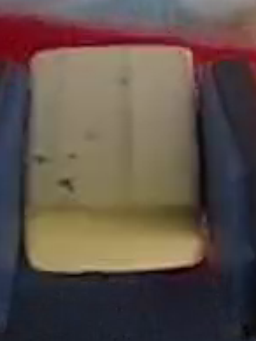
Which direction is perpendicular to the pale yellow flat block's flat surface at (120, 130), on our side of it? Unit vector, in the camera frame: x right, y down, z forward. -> [-0.03, -0.72, -0.70]
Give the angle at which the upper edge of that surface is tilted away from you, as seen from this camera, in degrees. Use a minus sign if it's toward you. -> 48
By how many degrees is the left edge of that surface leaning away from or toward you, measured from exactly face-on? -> 3° away
